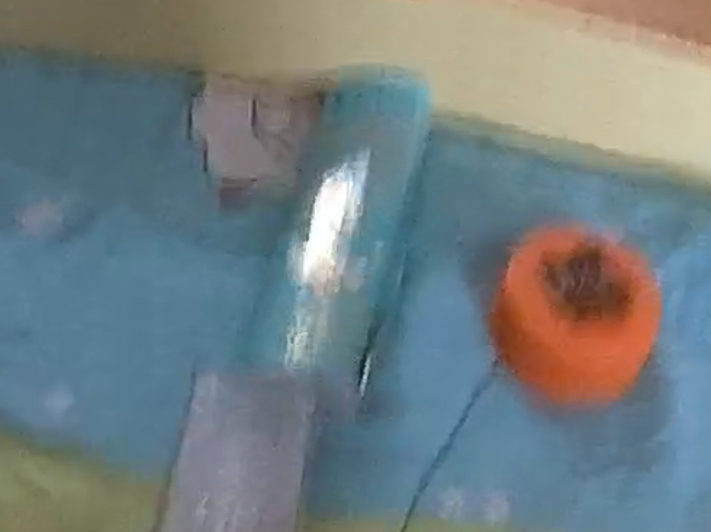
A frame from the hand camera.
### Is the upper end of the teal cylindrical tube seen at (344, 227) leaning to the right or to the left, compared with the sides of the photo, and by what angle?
Right by 15°.

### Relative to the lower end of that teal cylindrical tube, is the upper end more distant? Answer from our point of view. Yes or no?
Yes.

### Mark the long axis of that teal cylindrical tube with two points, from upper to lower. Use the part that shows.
(384, 68) and (301, 386)

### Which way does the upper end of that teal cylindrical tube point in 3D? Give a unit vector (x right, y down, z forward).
(0.18, -0.71, 0.68)

